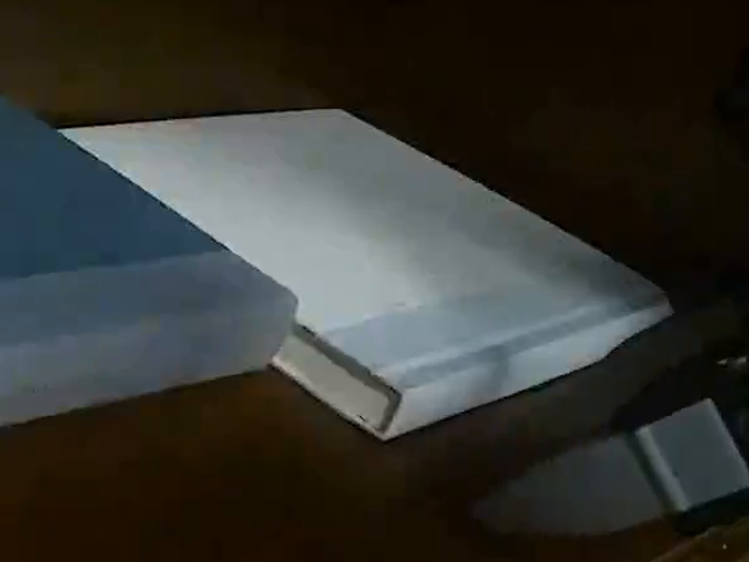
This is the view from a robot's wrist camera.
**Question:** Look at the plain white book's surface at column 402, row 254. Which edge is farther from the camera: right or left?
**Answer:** The right edge.

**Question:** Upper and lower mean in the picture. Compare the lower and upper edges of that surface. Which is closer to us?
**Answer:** The lower edge.

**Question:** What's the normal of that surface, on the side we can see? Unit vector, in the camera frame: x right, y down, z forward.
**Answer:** x=0.39, y=-0.85, z=-0.35

